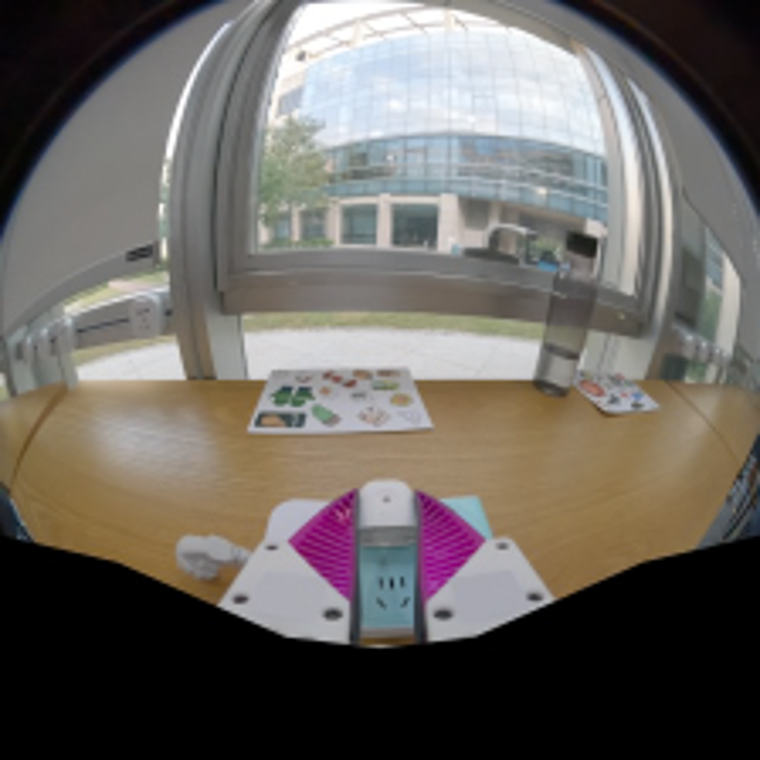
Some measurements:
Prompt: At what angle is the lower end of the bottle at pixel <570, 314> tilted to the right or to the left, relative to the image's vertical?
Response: 12° left

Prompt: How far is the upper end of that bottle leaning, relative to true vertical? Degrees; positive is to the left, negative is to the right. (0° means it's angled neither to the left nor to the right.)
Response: 0

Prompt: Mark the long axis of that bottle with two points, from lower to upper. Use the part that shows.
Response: <548, 394> and <581, 233>

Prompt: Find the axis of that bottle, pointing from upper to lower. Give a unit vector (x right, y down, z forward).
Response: x=-0.07, y=0.90, z=0.43

